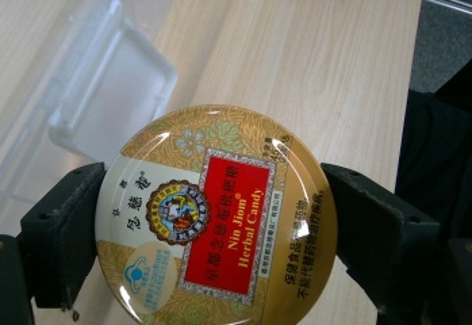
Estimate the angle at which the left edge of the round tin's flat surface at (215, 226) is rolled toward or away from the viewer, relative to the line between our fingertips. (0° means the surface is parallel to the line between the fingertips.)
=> Away by 1°
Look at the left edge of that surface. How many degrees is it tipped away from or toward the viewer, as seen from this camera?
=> Toward by 4°
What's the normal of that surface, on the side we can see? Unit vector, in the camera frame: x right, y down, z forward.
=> x=0.15, y=-0.10, z=-0.98
